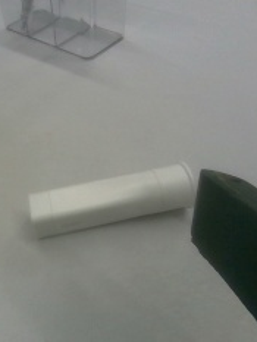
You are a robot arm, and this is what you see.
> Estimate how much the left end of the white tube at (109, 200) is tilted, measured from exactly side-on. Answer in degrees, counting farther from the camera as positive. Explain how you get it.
Ends: left (30, 217); right (193, 182)
Axis, right to left (right, down, forward): [-0.95, 0.21, -0.22]
Result: -9
